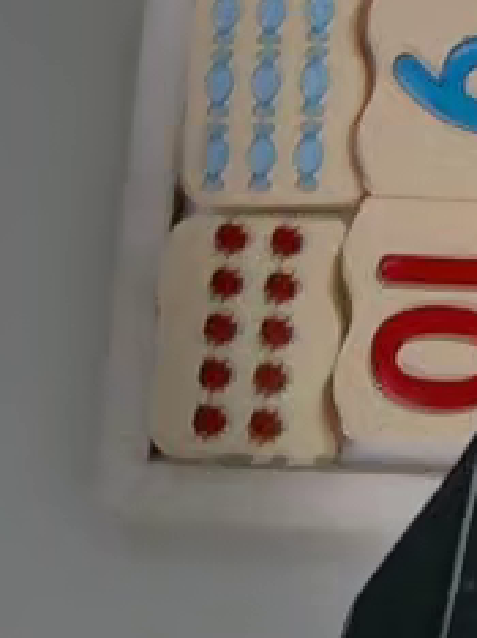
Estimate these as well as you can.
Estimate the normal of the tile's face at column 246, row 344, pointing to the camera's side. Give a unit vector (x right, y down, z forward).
[-0.43, -0.08, -0.90]
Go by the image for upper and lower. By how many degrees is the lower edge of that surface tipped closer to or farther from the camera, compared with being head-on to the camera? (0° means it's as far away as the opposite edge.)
4° closer
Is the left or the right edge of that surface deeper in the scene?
left
